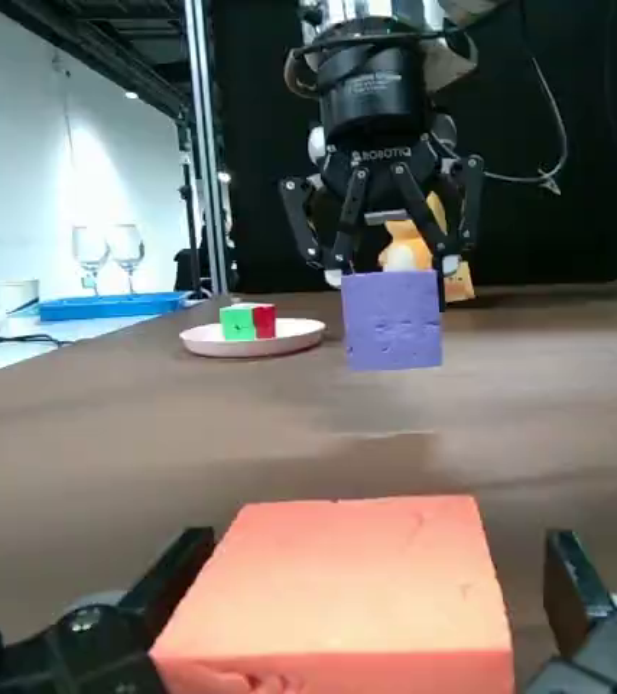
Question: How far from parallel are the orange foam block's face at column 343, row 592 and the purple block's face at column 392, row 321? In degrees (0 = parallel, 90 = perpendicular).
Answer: 89 degrees.

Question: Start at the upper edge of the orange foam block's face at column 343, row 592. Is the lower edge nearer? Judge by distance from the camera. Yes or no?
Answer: Yes.

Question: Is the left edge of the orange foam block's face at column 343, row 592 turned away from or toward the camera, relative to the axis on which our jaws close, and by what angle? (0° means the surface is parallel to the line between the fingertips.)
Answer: Away from the camera by 3 degrees.

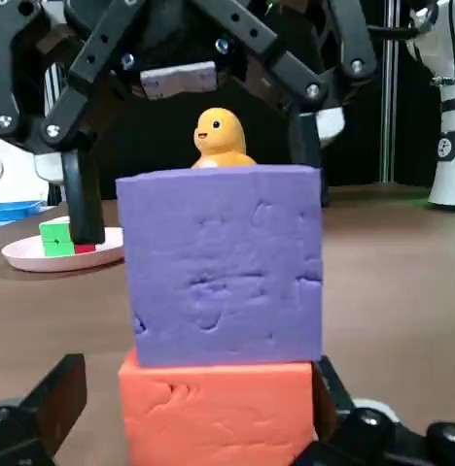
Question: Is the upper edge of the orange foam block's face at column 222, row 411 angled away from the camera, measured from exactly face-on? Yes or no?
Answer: No.

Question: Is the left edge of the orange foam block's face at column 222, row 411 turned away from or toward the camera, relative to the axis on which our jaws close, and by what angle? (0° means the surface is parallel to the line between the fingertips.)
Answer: Away from the camera by 2 degrees.

